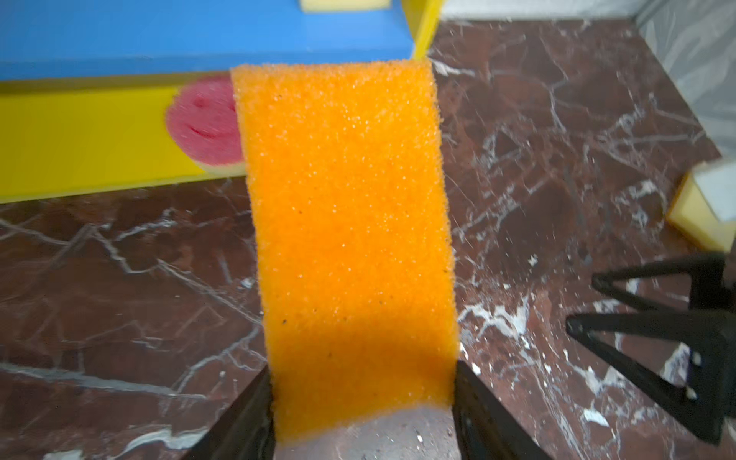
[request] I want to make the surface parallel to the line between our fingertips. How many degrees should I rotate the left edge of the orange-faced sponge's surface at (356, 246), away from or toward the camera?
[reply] Turn it away from the camera by 6 degrees.
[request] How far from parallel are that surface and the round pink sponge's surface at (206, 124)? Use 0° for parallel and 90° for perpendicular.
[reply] 16 degrees.
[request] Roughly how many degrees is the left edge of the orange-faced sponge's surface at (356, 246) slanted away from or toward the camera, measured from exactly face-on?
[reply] Toward by 4 degrees.
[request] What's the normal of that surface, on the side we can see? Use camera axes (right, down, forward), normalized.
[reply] [0.12, -0.04, -0.99]
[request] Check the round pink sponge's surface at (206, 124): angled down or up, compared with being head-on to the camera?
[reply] Up.
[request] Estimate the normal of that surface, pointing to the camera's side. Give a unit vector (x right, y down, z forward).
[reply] [0.15, -0.32, -0.94]
